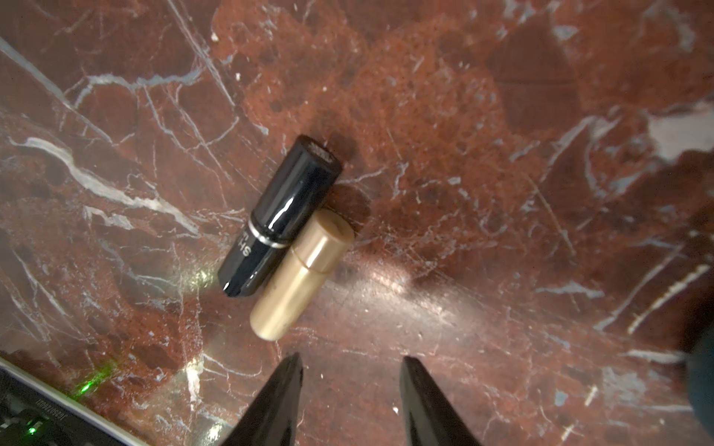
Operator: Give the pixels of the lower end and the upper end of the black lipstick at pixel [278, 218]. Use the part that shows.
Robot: [228, 295] and [323, 147]
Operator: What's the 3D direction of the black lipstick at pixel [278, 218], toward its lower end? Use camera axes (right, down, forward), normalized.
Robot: x=-0.61, y=0.71, z=0.36
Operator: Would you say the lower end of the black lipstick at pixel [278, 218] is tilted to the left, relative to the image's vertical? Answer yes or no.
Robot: yes
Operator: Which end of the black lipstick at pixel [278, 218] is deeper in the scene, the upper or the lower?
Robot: the lower end
